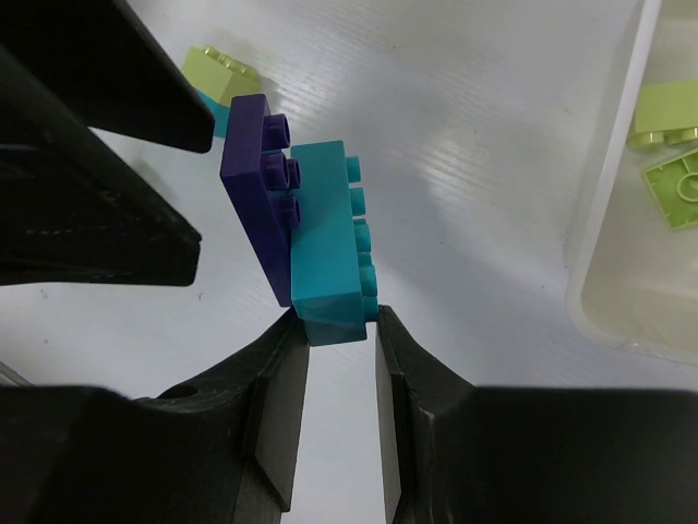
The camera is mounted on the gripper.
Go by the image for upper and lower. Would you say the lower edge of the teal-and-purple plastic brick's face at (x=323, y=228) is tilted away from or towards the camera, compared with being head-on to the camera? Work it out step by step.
Normal (right, down, forward): (-0.05, -0.58, -0.81)
Result: Towards the camera.
